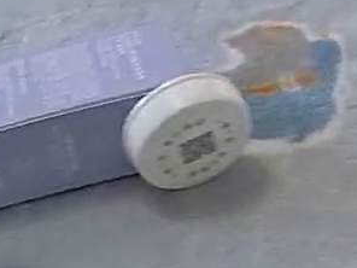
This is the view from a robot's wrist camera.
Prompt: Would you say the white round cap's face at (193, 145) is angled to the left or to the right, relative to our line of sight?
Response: right

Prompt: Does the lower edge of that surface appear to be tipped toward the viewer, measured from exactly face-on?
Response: no

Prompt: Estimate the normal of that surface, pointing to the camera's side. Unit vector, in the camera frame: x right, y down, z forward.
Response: x=0.39, y=0.63, z=-0.67

